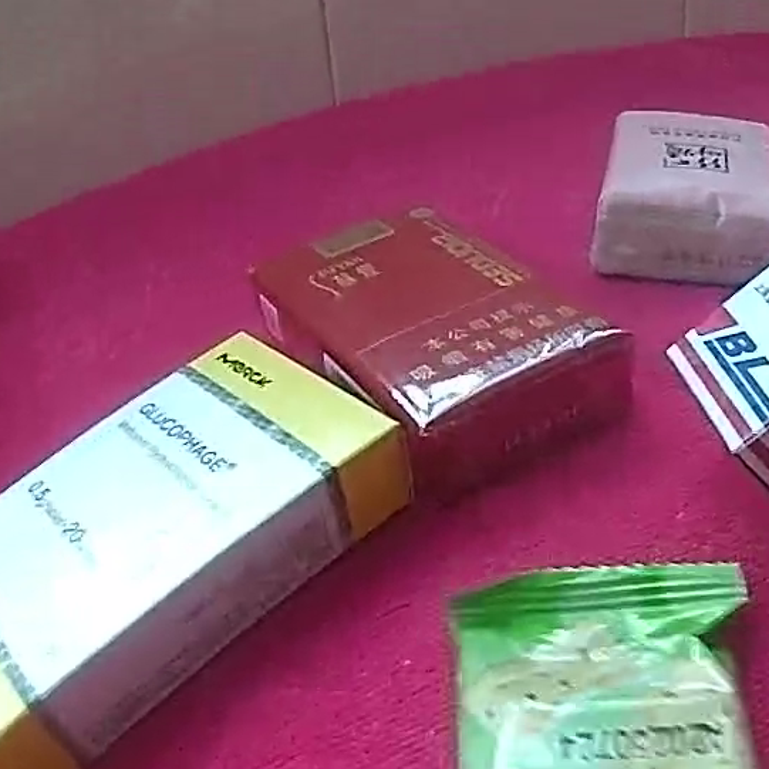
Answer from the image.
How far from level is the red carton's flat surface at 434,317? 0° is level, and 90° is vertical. 1°.
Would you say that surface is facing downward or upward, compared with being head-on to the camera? Up.
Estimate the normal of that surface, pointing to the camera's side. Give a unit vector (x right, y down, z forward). x=-0.15, y=-0.79, z=-0.60
